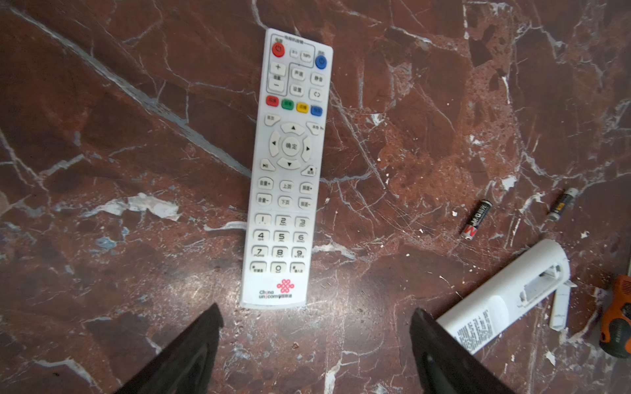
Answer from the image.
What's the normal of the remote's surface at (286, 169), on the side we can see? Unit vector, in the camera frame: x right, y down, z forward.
x=0.28, y=0.07, z=-0.96
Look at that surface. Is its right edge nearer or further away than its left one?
Further away
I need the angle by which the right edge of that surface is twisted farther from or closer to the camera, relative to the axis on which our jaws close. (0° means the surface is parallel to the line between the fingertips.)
Farther from the camera by 15 degrees
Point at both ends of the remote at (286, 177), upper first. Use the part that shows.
(299, 34) and (274, 309)
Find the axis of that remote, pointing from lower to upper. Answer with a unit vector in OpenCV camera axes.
x=0.10, y=-0.99, z=-0.04
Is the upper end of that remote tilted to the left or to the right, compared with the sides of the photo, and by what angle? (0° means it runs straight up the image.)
To the right by 5 degrees
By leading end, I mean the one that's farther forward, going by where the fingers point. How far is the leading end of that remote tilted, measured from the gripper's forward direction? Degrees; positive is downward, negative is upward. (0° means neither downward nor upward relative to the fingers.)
-66
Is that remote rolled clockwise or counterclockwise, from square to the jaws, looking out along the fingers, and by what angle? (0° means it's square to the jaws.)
Clockwise by 7 degrees
